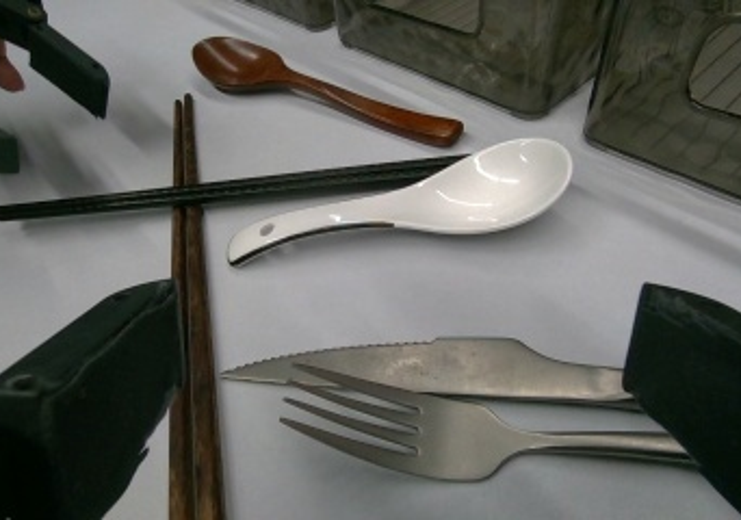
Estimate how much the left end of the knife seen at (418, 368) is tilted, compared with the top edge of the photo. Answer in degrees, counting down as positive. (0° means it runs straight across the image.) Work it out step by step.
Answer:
Ends: left (223, 360); right (635, 376)
Result: -2
